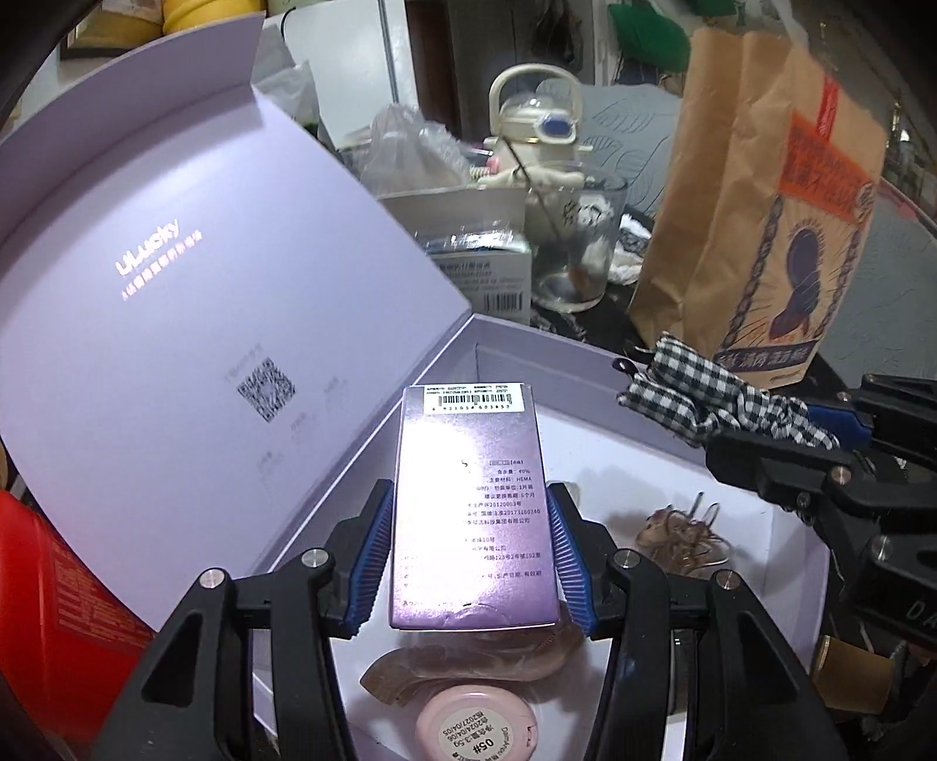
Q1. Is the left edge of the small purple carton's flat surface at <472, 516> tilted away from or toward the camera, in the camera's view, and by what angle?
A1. toward by 2 degrees

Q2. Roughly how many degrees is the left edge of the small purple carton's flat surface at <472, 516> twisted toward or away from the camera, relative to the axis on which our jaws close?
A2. 0 degrees

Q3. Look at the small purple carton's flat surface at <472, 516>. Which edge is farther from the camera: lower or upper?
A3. upper

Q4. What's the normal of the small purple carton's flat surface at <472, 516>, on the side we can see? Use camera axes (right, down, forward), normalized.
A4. [0.02, -0.64, -0.77]

